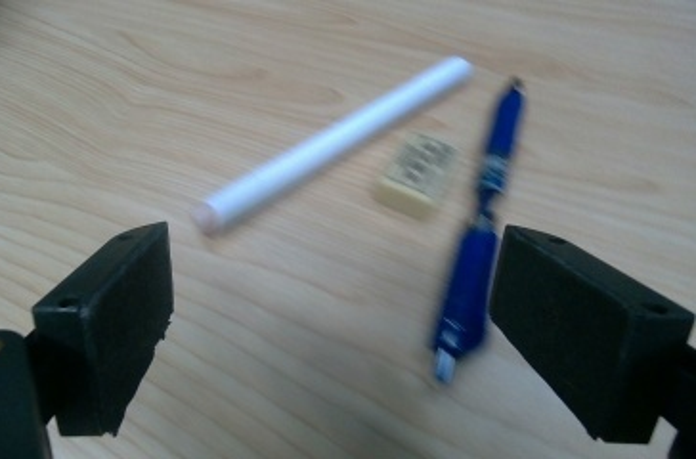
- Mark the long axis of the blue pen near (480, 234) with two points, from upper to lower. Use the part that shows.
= (513, 79) and (447, 383)
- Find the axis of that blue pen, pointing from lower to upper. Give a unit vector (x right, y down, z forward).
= [0.33, -0.77, 0.55]
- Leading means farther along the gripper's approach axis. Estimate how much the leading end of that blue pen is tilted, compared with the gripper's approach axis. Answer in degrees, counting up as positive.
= 40
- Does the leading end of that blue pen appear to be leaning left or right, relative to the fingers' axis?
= Right.
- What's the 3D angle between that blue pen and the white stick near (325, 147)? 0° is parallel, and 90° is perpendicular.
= 30°.
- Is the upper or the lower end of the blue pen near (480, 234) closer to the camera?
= The lower end.
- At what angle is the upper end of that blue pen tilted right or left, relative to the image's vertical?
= 12° right.
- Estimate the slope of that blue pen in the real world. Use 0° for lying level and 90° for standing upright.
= 1°.
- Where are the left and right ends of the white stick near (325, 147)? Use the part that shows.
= (197, 224) and (468, 61)
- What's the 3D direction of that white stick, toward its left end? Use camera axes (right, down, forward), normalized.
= [-0.75, 0.53, -0.40]
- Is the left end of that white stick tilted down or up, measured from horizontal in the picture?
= Down.
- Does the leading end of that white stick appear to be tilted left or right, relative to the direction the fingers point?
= Right.
